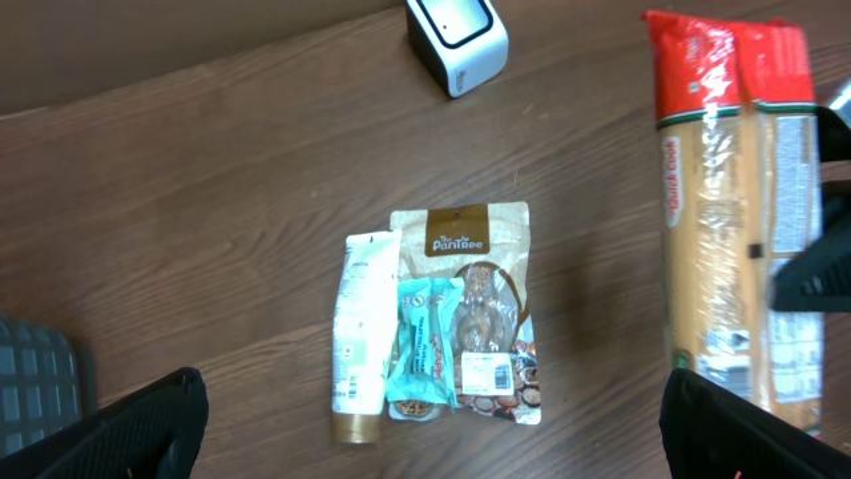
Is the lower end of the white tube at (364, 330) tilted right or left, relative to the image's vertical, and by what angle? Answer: 5° left.
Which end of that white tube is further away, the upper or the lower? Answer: Upper.
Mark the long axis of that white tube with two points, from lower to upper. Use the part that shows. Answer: (354, 441) and (373, 228)
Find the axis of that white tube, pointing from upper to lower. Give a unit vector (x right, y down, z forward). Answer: [-0.04, 0.93, -0.36]
